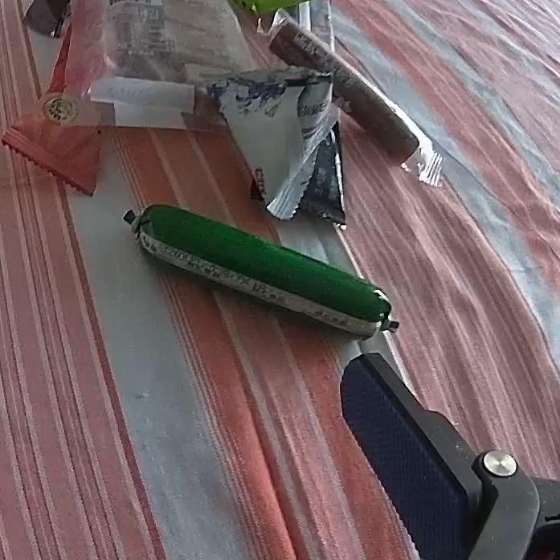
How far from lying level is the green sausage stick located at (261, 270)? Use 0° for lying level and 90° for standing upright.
0 deg
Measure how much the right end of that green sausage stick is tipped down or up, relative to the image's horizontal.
21 deg down
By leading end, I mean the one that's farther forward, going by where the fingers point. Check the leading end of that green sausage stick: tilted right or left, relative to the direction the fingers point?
Left
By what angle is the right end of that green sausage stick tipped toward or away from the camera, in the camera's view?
5 deg away
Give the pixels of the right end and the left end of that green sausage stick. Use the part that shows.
(398, 323) and (123, 217)
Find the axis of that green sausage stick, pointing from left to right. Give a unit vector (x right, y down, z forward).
x=0.93, y=0.36, z=0.12
